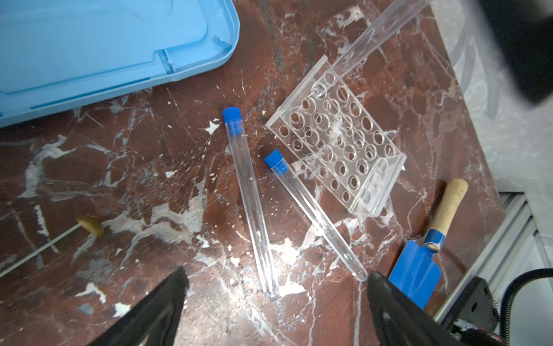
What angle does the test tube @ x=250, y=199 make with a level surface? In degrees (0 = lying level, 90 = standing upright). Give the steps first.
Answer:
Ends: upper x=230, y=107; lower x=273, y=299
Axis, lower to upper (right, down, forward): x=-0.23, y=-0.97, z=-0.01
Up: x=0.37, y=-0.10, z=-0.92
Result: 1°.
